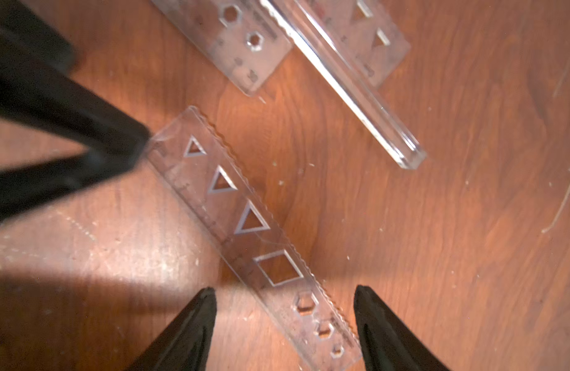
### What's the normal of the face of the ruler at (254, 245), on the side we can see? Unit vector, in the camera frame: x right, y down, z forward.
x=0.18, y=0.18, z=-0.97

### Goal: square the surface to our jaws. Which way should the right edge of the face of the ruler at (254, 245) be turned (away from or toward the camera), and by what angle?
Turn it toward the camera by 12°.

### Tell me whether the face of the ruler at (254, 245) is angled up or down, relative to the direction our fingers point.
Up.

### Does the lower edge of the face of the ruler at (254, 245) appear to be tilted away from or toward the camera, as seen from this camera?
Away from the camera.

